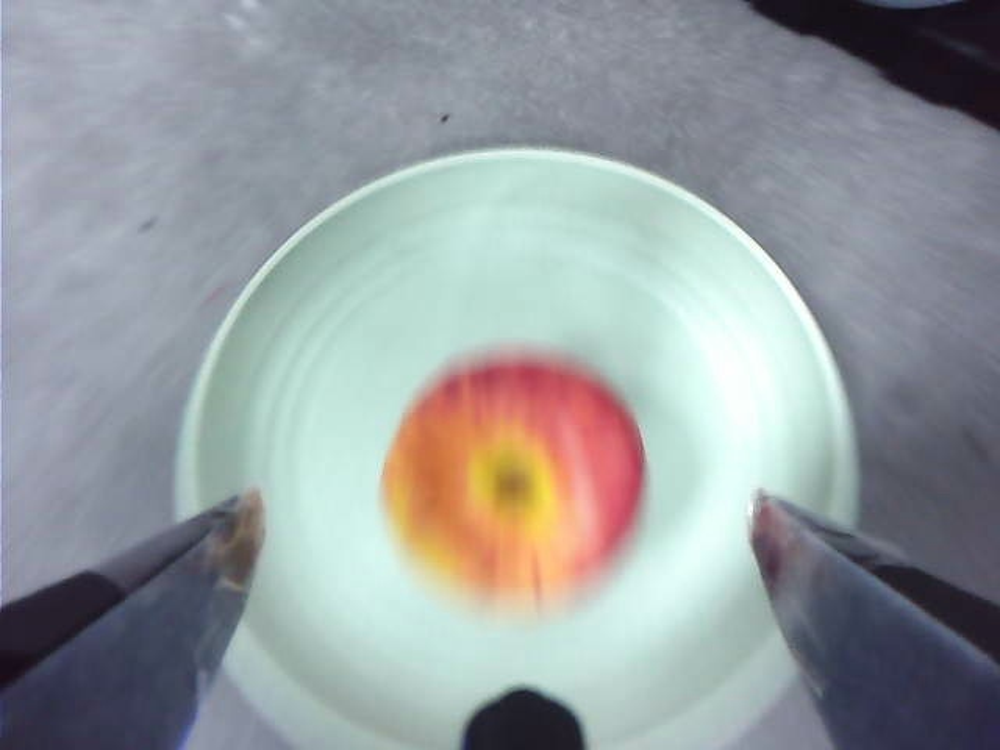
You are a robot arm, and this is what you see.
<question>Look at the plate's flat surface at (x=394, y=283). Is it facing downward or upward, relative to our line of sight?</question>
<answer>Up.</answer>
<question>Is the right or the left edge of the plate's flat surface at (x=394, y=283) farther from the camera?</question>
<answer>The left edge.</answer>
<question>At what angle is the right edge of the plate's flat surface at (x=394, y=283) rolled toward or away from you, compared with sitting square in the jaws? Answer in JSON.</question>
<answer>{"direction": "toward", "degrees": 6}</answer>
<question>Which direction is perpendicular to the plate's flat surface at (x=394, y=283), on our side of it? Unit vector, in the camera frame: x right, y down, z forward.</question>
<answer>[-0.11, -0.27, -0.96]</answer>
